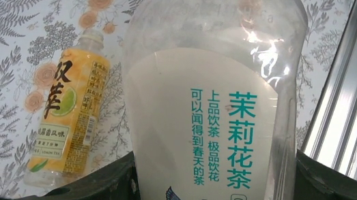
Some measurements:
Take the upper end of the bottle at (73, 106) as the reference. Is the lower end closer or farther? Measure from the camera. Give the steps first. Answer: Ends: lower (51, 187); upper (93, 30)
Axis, upper to lower (right, down, forward): [-0.15, 0.95, -0.28]
Result: Closer
